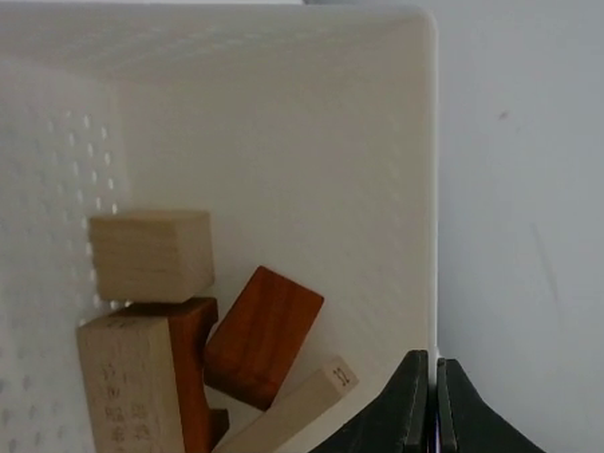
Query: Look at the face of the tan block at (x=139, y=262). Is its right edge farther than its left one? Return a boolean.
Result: False
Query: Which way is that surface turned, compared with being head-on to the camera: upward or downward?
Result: Down
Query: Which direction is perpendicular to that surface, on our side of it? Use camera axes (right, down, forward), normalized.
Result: x=-0.30, y=0.20, z=-0.93
